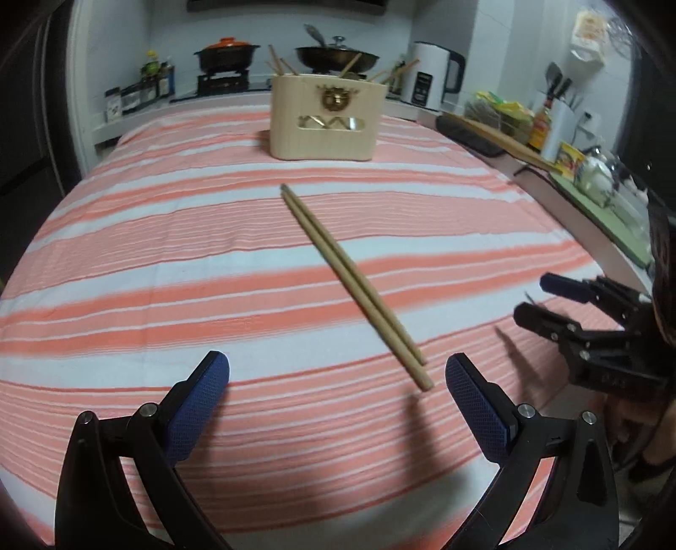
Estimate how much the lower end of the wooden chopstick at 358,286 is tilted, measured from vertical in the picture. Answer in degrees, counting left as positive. -37
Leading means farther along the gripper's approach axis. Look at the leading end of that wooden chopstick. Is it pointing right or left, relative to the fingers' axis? Left.
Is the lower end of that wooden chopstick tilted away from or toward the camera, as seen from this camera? Toward the camera.
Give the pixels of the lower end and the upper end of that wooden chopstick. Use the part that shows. 432,387 and 281,186
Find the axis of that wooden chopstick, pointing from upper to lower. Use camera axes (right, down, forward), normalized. [0.48, 0.67, -0.57]
